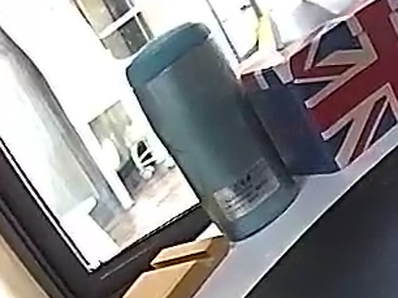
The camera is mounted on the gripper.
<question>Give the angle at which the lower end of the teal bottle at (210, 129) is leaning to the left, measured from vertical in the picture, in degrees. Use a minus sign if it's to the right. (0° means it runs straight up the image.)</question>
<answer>-31</answer>
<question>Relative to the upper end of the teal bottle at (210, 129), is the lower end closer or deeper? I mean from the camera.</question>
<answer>Deeper</answer>
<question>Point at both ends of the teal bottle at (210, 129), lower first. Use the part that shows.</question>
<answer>(268, 222) and (156, 36)</answer>
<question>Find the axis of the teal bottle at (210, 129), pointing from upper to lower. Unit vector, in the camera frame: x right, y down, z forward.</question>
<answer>[0.56, 0.81, 0.17]</answer>
